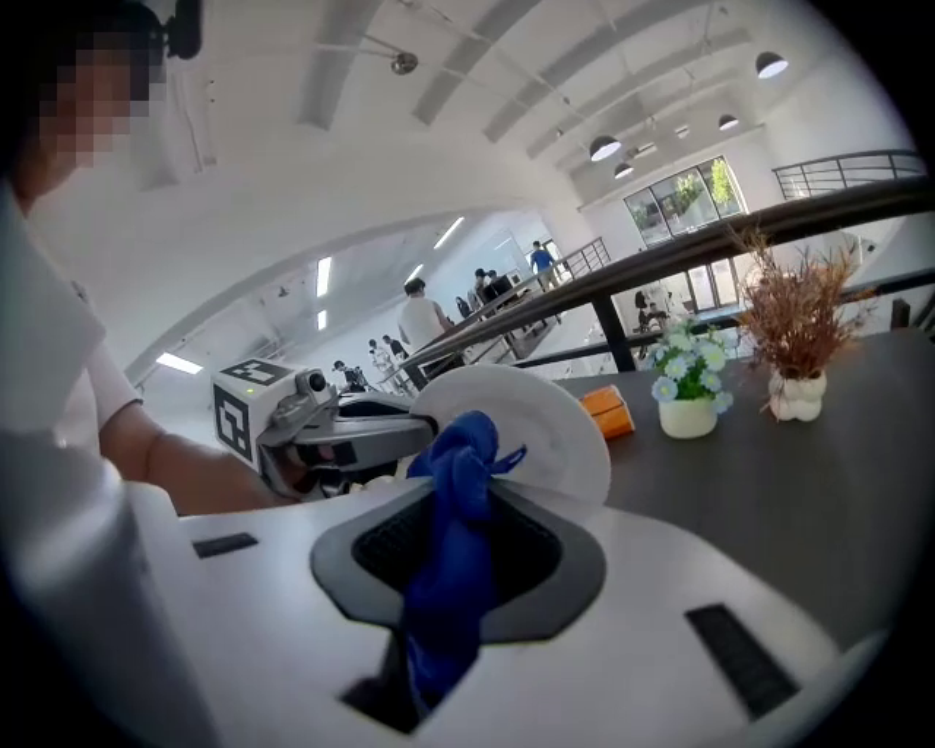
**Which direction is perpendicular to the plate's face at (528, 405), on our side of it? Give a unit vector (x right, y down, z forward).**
x=-0.41, y=0.25, z=-0.88

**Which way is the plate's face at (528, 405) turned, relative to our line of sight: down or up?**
Down

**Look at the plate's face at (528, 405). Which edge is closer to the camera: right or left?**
Right

